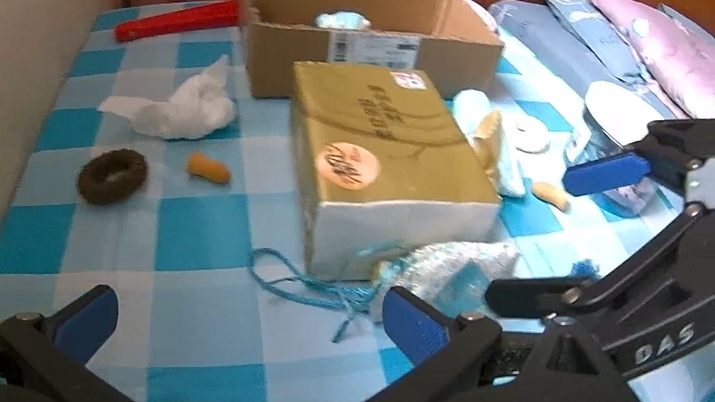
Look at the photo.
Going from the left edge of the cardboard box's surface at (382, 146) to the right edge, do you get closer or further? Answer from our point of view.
Further
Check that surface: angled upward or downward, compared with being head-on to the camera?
Up
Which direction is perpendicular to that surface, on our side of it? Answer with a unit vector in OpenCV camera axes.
[0.18, -0.68, -0.71]
